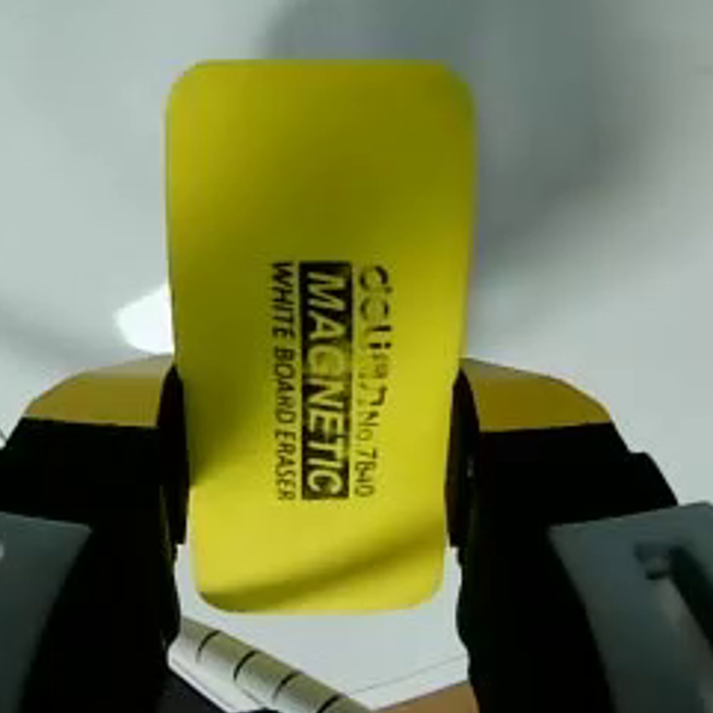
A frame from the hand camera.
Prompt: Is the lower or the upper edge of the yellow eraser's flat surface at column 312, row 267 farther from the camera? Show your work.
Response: Normal (right, down, forward): x=0.09, y=0.42, z=-0.90
Result: lower

